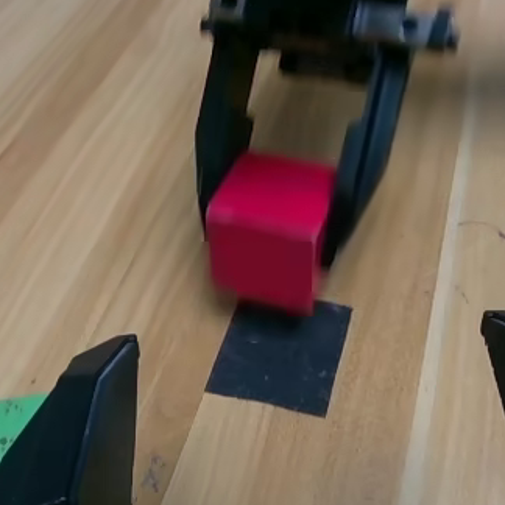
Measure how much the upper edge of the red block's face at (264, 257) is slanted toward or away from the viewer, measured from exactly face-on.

toward the viewer by 36 deg

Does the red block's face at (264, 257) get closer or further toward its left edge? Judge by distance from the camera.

further

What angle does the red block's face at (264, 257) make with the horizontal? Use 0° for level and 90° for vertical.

77 deg

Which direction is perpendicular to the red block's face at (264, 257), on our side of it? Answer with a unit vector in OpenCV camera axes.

x=-0.36, y=0.55, z=-0.76

